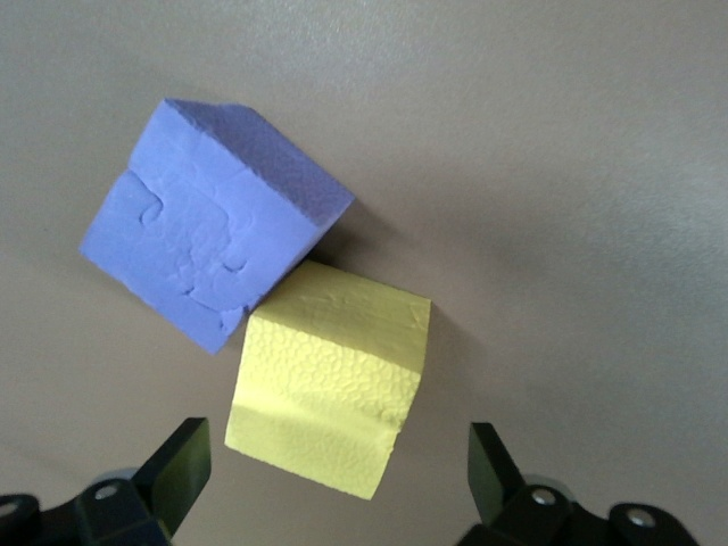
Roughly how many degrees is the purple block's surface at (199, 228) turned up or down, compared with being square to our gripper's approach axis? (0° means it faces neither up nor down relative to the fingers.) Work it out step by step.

Normal (right, down, forward): (-0.13, 0.30, -0.94)
Fingers: (0.01, -0.08, 1.00)
Result: 13° down.

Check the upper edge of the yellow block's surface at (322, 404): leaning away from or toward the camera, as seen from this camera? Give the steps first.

Normal (right, down, forward): (-0.16, 0.32, -0.93)
Result: Toward the camera.

